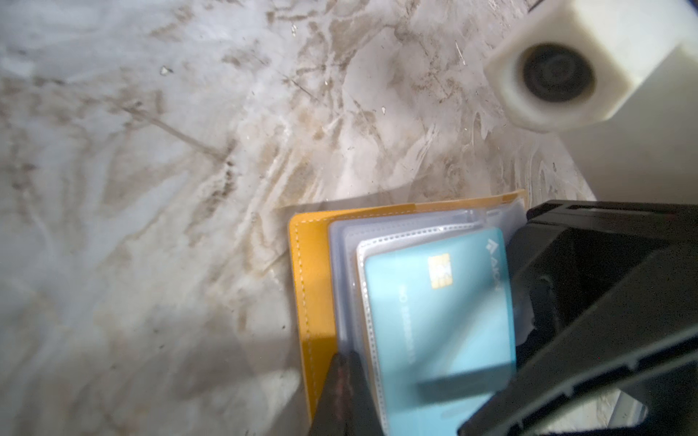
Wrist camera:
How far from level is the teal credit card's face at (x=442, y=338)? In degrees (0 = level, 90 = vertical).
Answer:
23°
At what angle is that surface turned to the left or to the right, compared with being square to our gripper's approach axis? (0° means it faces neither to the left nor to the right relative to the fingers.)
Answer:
To the right by 9°
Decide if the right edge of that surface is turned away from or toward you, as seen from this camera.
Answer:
Away from me
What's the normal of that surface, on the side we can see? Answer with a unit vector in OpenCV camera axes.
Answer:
[0.17, -0.04, -0.99]
